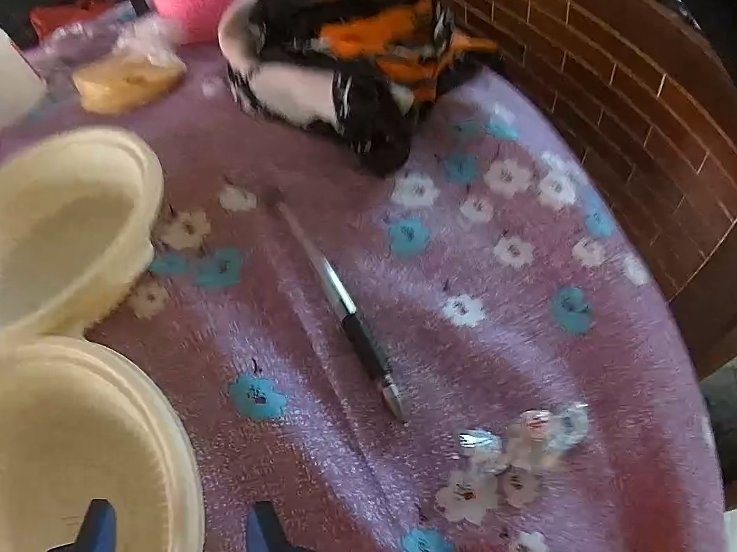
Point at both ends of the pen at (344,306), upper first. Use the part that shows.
(275,195) and (403,423)
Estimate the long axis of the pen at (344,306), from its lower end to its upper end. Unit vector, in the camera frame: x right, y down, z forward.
[-0.47, -0.74, 0.47]
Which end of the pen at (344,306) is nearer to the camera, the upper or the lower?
lower
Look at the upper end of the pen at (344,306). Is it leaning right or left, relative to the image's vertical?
left
